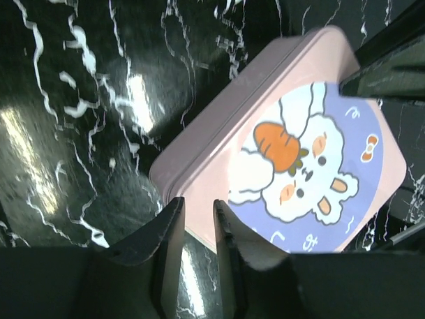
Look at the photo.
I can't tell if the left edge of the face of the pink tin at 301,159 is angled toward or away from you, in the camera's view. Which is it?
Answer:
toward
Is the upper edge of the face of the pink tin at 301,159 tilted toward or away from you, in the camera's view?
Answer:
toward
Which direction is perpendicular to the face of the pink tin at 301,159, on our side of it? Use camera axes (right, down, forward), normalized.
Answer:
(0.38, 0.25, -0.89)
